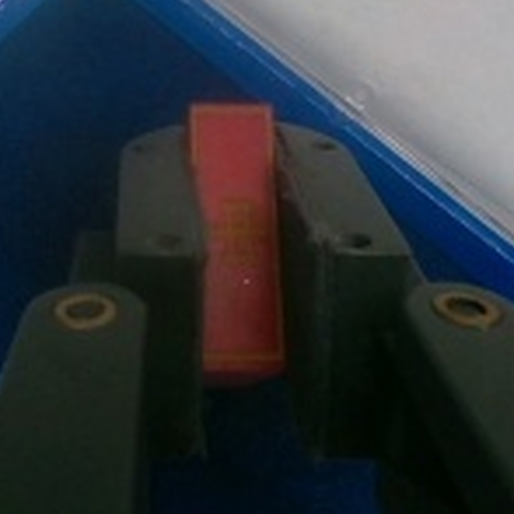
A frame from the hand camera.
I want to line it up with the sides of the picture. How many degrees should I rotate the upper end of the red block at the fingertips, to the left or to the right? Turn it 3 deg right.
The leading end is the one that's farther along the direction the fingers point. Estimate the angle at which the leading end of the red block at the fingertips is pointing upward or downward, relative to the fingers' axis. 46 deg up.
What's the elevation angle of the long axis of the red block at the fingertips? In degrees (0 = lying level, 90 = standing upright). 7 deg.
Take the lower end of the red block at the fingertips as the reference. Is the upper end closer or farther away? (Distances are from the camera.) Farther away.
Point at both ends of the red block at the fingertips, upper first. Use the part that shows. (235, 104) and (247, 382)
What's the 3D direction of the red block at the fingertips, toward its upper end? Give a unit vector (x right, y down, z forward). [-0.04, -0.95, 0.31]
